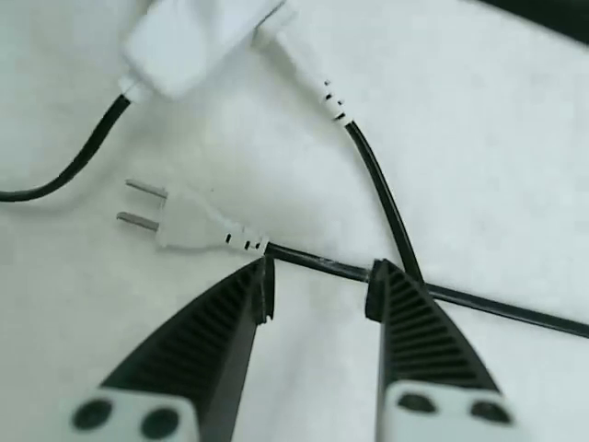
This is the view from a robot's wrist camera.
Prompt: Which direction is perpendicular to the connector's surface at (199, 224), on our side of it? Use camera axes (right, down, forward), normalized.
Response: x=-0.07, y=0.19, z=-0.98

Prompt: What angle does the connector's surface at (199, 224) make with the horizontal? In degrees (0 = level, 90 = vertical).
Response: 1 degree.

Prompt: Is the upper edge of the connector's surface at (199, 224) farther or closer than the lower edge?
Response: Closer.

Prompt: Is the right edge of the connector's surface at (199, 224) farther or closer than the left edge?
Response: Closer.

